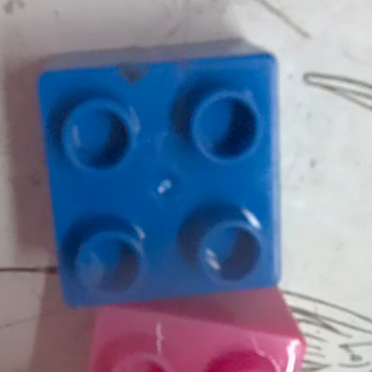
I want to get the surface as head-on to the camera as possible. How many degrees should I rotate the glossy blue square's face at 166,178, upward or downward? Turn it 17 degrees up
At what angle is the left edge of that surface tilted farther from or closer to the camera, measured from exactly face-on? 2 degrees closer
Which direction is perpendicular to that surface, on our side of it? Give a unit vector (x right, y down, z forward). (0.06, 0.31, -0.95)
